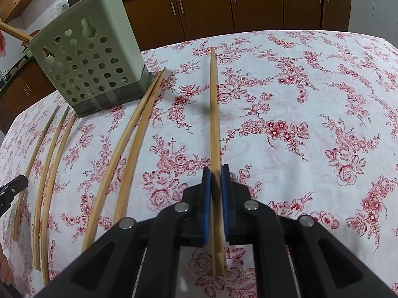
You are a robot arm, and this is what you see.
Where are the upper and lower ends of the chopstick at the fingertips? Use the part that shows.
x=212, y=47 and x=218, y=275
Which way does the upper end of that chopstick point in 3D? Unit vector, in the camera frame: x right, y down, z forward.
(0.03, -0.83, 0.56)
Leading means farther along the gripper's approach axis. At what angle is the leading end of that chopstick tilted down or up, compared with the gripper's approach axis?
Up by 35°
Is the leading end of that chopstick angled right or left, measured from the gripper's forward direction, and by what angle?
Left by 2°
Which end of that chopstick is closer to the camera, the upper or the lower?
The lower end
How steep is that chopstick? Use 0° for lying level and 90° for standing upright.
0°
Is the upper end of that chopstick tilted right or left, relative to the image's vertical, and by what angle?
Left by 1°
